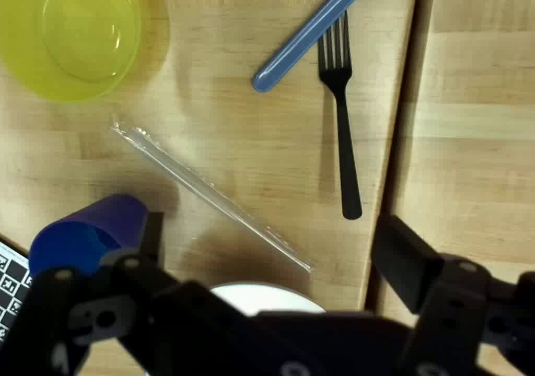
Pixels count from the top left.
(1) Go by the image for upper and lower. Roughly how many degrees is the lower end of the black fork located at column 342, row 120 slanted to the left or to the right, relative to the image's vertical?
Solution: right by 7°
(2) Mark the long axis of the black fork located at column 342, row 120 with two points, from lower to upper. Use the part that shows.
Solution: column 354, row 219 and column 330, row 16
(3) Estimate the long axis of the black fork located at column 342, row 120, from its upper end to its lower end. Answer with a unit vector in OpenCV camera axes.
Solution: x=0.11, y=0.99, z=-0.04
